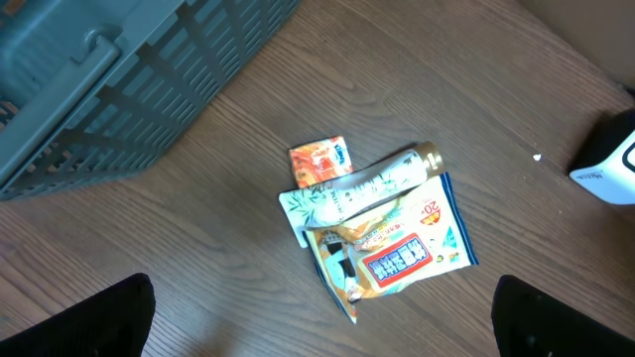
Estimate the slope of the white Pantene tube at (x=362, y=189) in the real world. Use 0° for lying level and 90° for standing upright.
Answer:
8 degrees
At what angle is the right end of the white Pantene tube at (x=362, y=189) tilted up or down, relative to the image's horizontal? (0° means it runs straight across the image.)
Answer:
23 degrees up
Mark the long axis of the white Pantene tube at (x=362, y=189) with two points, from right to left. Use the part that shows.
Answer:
(x=440, y=155) and (x=287, y=220)
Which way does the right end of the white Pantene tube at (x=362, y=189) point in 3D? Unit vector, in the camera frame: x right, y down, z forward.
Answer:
x=0.92, y=-0.40, z=-0.05
